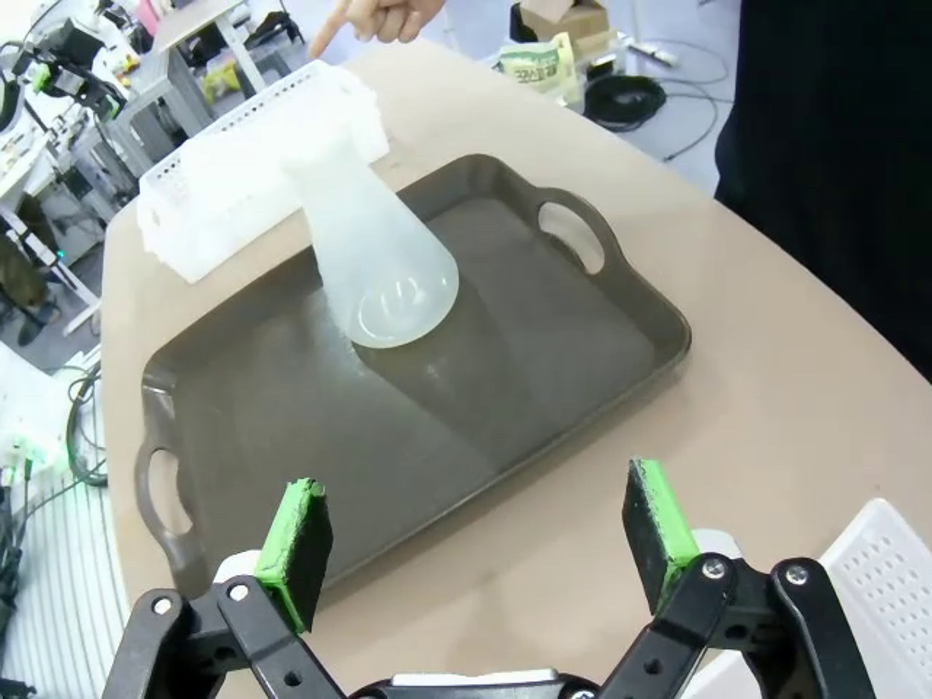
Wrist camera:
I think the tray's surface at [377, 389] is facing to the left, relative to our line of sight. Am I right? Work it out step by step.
Normal (right, down, forward): x=-0.25, y=-0.53, z=-0.81
Result: Yes.

